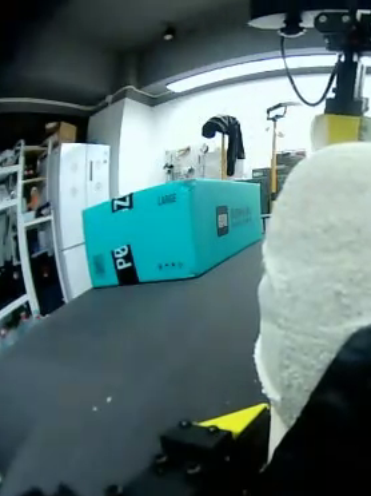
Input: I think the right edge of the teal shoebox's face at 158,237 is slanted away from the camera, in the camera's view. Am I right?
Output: No
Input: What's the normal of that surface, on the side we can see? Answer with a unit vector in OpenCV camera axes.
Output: (-0.48, 0.19, -0.86)
